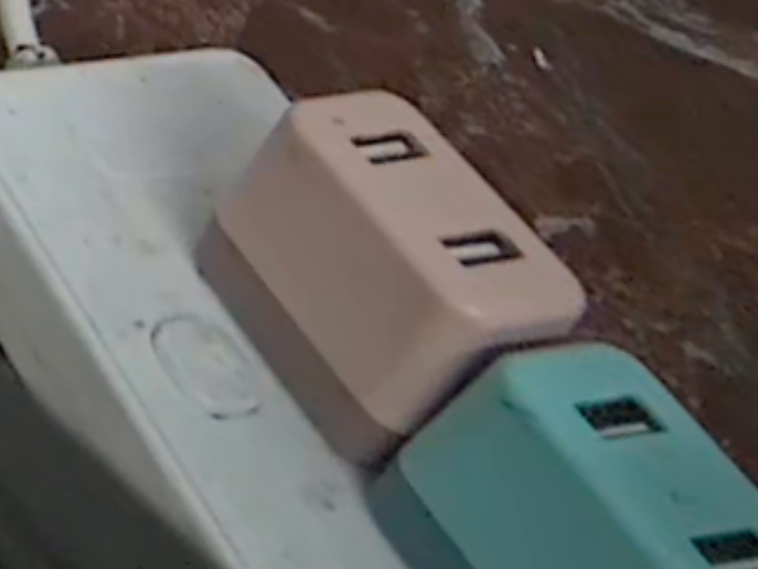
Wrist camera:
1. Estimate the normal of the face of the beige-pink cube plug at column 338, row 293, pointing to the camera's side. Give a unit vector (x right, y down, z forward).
x=-0.67, y=0.25, z=-0.70
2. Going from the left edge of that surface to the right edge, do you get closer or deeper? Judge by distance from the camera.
closer
